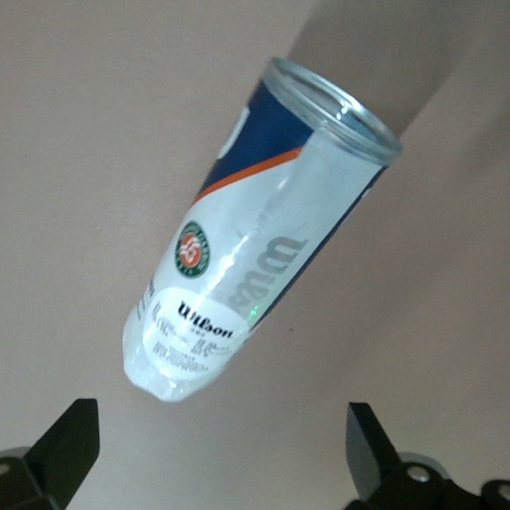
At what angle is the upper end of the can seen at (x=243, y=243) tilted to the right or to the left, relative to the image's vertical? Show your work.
Ends: upper (x=342, y=90); lower (x=146, y=392)
Result: right by 33 deg
